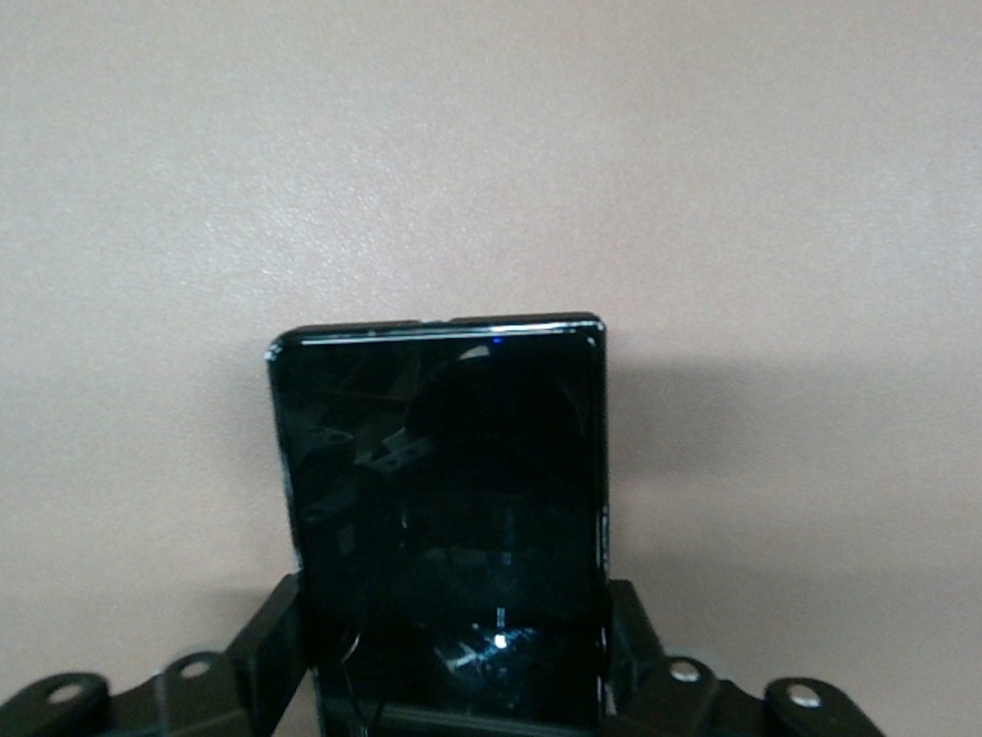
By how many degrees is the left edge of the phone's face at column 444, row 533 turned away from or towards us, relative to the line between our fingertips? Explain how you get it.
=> Normal (right, down, forward): x=-0.06, y=0.15, z=-0.99
Line between the fingertips: x=1.00, y=-0.02, z=-0.01
Result: away by 3 degrees
